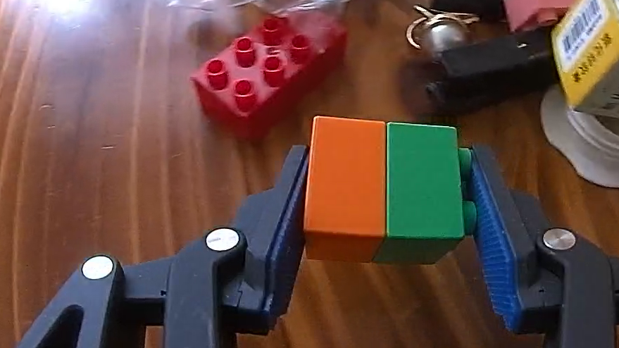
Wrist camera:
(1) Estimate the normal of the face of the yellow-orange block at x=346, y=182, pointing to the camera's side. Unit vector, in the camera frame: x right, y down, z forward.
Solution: x=-0.04, y=-0.41, z=-0.91
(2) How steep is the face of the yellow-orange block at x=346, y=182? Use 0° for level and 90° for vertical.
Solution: 4°
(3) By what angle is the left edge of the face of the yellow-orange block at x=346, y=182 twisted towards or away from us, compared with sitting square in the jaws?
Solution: Towards by 5°
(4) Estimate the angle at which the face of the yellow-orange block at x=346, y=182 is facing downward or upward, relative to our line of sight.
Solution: Up by 23°
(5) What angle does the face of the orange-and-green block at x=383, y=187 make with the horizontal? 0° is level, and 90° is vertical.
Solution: 5°
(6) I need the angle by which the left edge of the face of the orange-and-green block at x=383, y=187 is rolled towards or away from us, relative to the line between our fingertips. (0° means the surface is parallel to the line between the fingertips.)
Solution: Towards by 7°
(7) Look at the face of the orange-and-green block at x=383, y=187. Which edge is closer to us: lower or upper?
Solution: Lower
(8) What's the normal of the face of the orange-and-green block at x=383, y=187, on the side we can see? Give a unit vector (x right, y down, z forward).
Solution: x=-0.01, y=-0.40, z=-0.91
